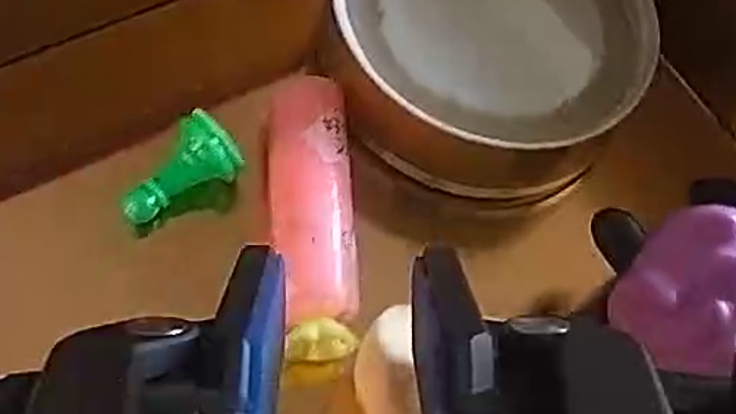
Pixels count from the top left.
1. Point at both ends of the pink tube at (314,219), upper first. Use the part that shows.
(301,75) and (329,362)
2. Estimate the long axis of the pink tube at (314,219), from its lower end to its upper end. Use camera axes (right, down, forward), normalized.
x=-0.11, y=-0.92, z=0.37
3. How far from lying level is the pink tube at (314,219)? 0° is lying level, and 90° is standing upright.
4°
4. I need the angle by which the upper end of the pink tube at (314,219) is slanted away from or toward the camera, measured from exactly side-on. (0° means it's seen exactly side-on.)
22° away
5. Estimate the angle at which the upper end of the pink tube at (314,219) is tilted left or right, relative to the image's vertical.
6° left
